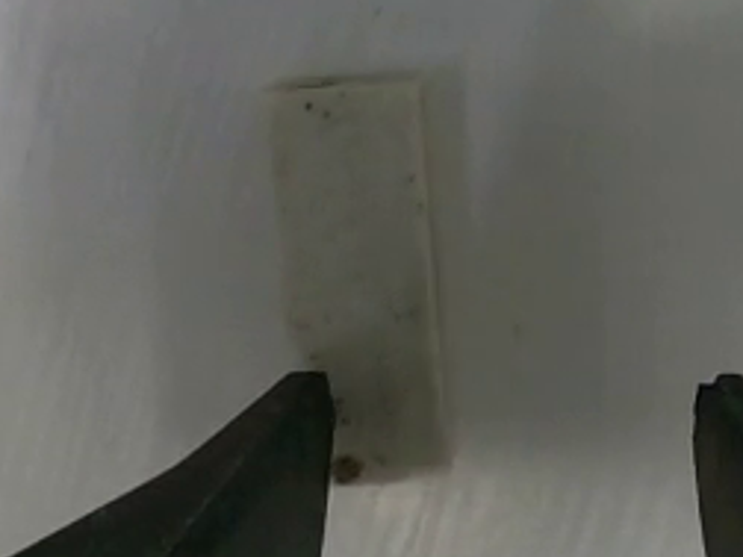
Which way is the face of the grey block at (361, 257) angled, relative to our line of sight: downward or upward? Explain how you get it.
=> Normal (right, down, forward): x=-0.12, y=0.18, z=-0.98
Result: Down
